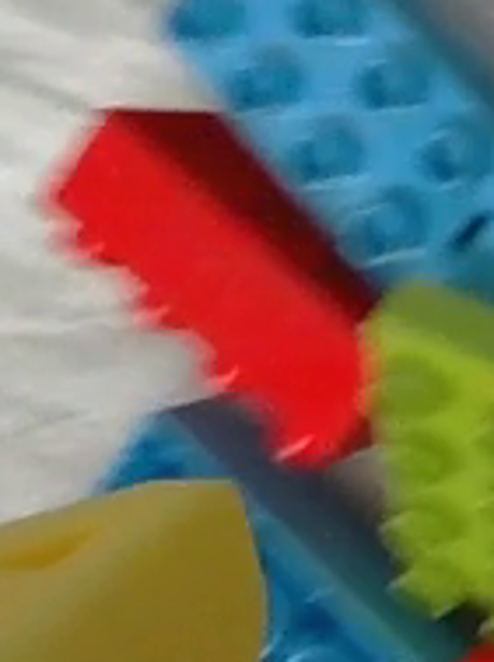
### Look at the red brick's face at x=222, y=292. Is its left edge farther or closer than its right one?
Farther.

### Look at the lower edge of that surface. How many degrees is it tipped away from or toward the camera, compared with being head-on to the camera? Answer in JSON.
{"direction": "away", "degrees": 8}

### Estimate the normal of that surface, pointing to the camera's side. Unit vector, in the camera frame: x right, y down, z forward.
(-0.59, 0.13, -0.80)

